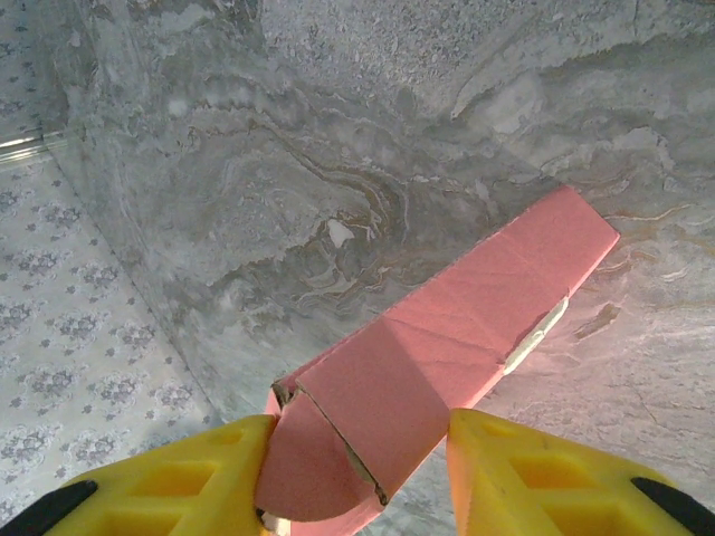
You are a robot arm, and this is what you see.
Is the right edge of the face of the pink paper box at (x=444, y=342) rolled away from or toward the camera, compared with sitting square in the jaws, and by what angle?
away from the camera by 17°
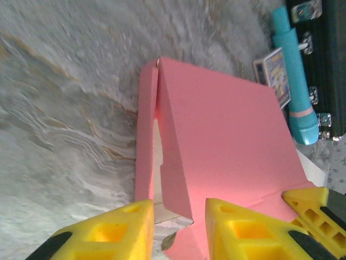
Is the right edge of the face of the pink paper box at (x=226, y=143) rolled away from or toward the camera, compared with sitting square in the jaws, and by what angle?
away from the camera by 36°
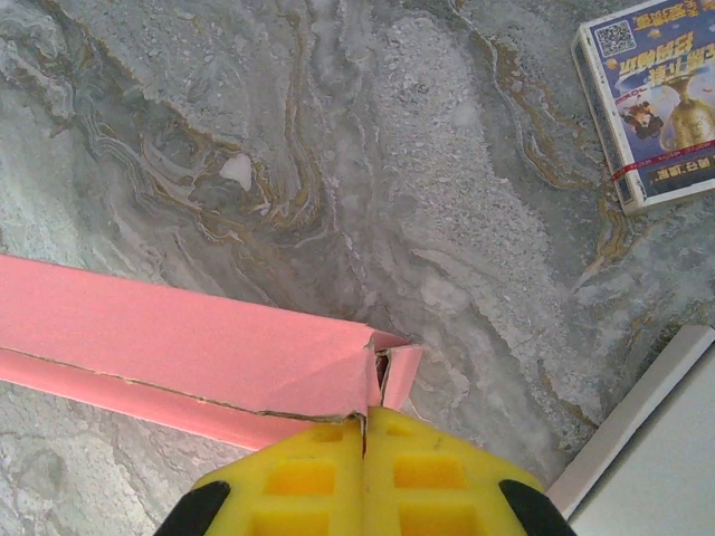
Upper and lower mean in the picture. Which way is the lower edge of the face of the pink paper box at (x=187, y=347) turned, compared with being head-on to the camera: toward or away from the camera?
toward the camera
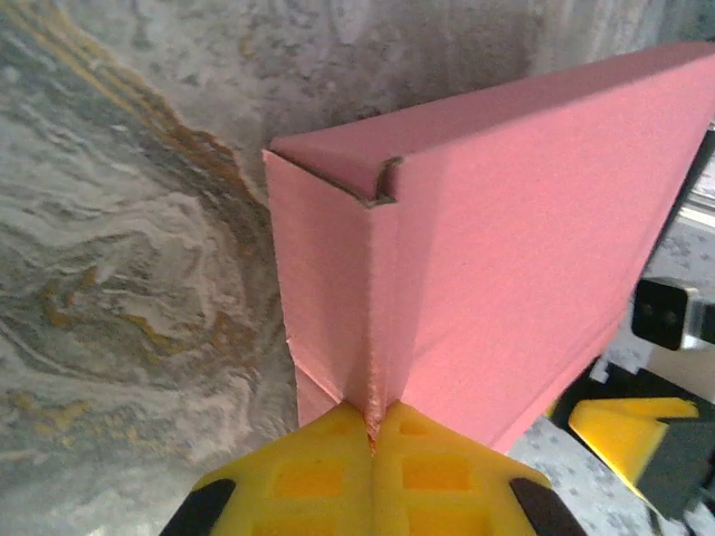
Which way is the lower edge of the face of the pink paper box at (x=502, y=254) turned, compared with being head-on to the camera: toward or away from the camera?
away from the camera
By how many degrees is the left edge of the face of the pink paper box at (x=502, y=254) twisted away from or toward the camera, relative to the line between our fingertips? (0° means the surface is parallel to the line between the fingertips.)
toward the camera by 43°
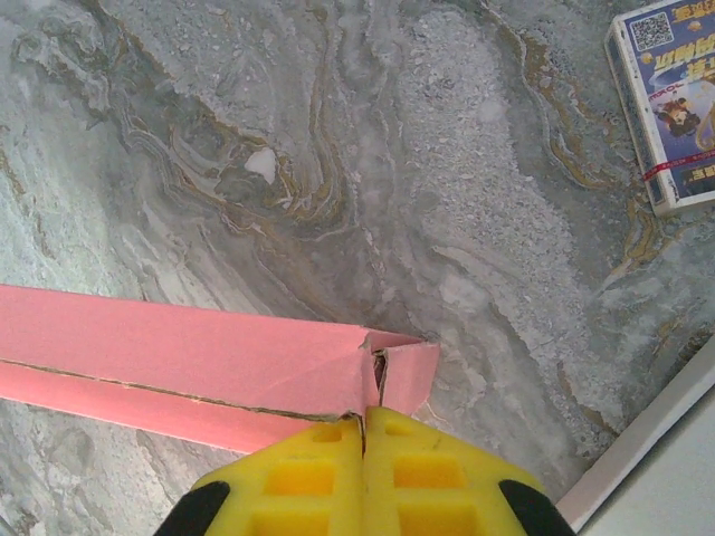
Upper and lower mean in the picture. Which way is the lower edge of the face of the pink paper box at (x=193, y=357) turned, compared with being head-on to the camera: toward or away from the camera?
toward the camera
